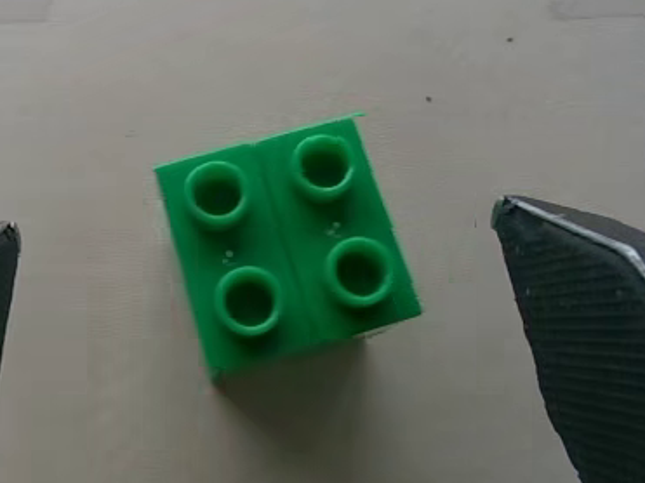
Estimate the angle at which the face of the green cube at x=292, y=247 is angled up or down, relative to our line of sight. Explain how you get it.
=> Normal (right, down, forward): (0.10, -0.26, -0.96)
Result: 15° up
